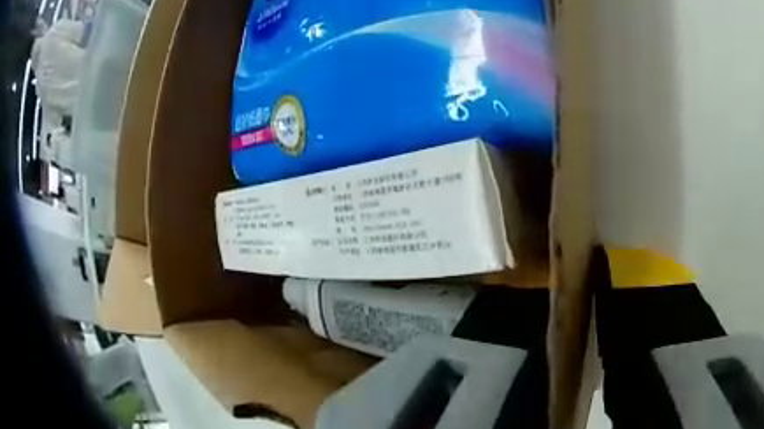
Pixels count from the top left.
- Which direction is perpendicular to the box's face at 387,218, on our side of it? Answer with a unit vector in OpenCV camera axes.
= x=-0.61, y=0.04, z=-0.79
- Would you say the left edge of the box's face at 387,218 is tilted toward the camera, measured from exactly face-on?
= nope
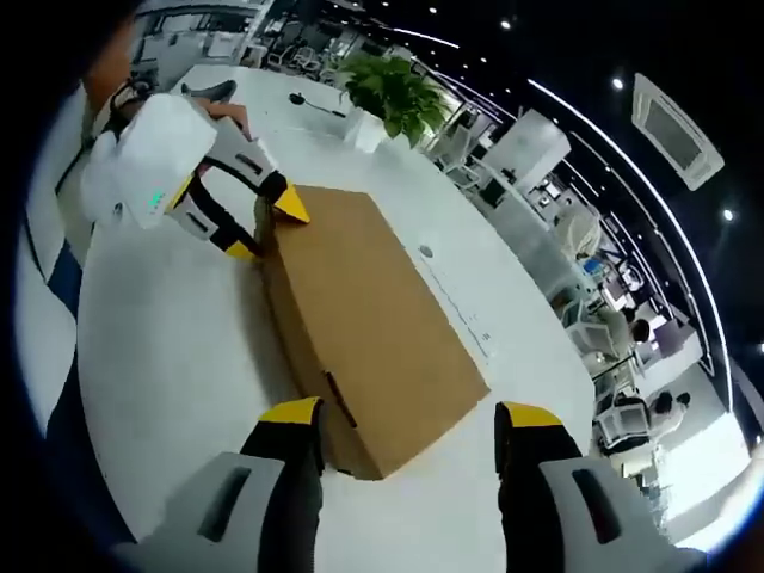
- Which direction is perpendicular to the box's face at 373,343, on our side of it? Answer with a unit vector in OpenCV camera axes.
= x=0.48, y=-0.57, z=-0.66
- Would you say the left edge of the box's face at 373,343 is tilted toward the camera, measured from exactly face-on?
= yep
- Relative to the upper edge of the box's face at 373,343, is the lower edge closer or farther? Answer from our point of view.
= closer
